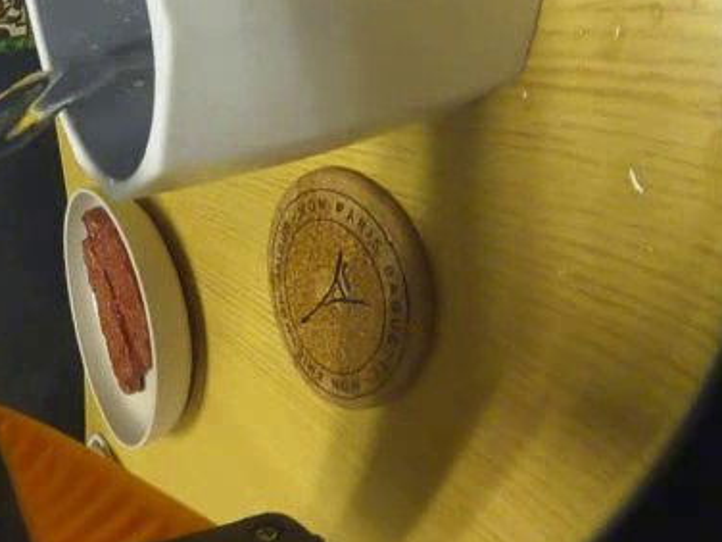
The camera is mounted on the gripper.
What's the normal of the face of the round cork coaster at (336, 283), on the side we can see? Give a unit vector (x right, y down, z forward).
[-0.74, 0.22, -0.64]
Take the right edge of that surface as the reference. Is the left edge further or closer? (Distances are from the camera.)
Further.
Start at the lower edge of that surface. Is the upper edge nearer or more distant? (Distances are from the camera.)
Nearer.
